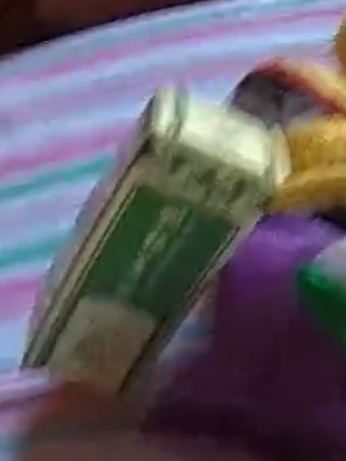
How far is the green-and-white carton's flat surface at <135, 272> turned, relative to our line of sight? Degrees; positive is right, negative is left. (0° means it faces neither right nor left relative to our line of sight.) -3
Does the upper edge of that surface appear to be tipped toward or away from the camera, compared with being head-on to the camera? Toward the camera.
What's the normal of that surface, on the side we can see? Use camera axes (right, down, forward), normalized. x=-0.02, y=0.48, z=-0.88
